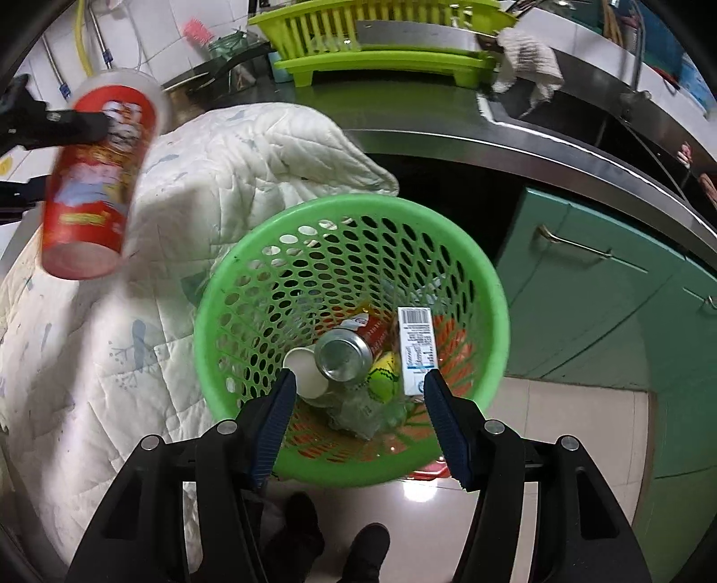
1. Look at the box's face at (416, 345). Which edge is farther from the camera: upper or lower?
upper
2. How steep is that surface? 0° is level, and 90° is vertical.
4°
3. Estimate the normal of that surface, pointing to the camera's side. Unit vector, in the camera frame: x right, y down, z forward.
x=-0.03, y=-0.58, z=-0.81
